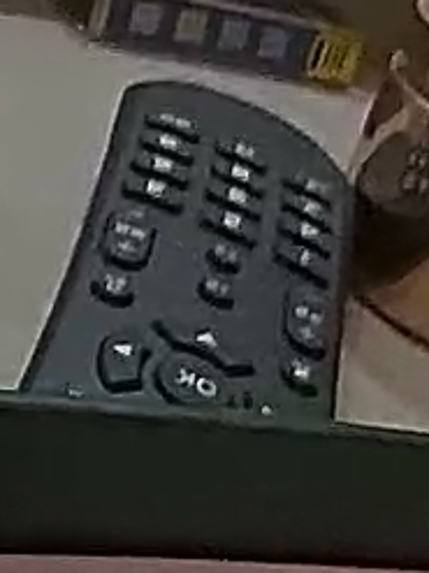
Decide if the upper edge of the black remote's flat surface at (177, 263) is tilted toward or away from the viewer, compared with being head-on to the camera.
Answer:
Away.
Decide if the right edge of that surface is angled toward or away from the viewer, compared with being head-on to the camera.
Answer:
Away.
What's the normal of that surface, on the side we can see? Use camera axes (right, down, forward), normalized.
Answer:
x=0.40, y=-0.77, z=-0.49
